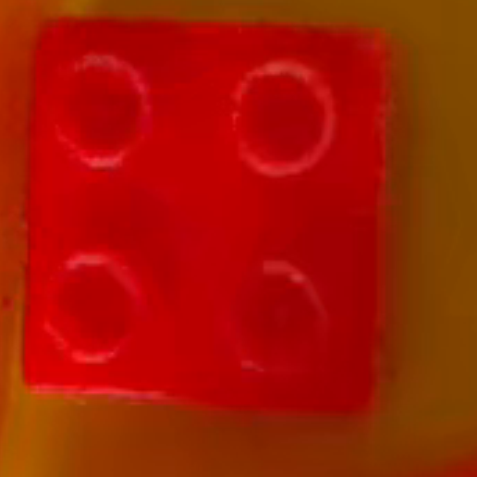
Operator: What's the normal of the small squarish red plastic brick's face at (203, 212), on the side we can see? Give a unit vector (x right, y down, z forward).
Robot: x=-0.09, y=0.08, z=-0.99
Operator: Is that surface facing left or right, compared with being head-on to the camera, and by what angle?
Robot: left by 7 deg
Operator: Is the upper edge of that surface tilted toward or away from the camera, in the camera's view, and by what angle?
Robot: toward the camera by 4 deg
